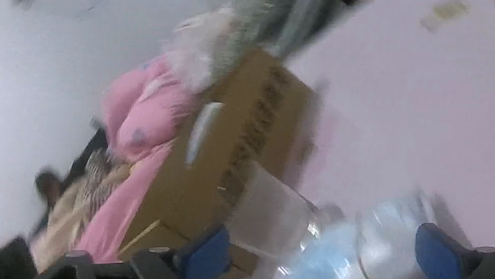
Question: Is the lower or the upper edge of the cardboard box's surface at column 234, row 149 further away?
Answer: the upper edge

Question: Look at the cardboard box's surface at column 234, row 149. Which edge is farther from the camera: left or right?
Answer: the right edge

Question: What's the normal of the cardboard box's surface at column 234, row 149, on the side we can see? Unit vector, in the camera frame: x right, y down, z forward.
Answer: (0.57, -0.37, -0.73)

